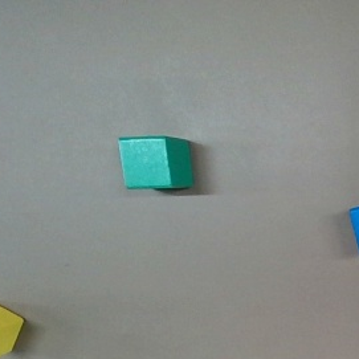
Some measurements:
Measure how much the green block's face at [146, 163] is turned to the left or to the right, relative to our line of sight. 29 degrees left.
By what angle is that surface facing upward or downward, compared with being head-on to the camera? 1 degree up.
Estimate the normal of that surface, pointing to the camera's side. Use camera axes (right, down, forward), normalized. [-0.44, 0.00, -0.90]
